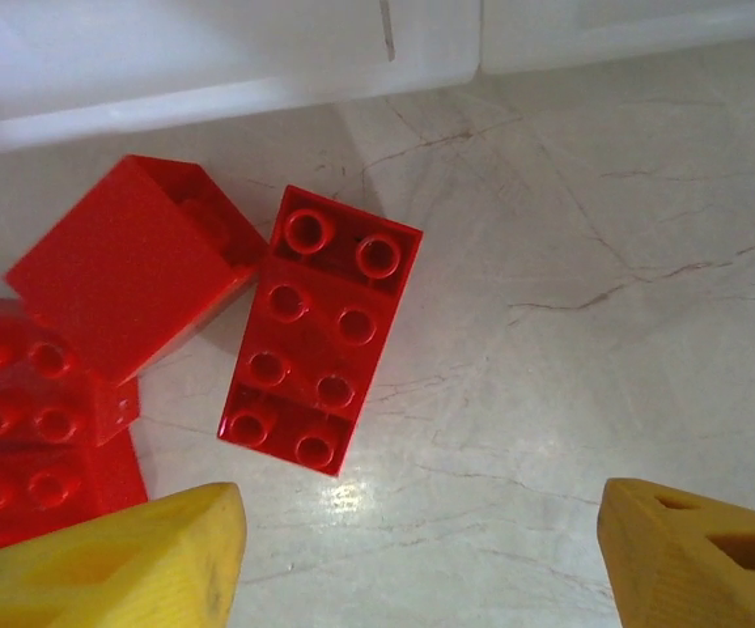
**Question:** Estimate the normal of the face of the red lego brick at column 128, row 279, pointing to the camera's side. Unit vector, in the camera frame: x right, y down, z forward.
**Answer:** x=-0.12, y=0.22, z=-0.97

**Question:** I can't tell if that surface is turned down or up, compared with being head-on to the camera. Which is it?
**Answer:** down

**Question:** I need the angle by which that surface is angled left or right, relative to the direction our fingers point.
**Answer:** 2° left

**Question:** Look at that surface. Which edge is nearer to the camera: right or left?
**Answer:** right

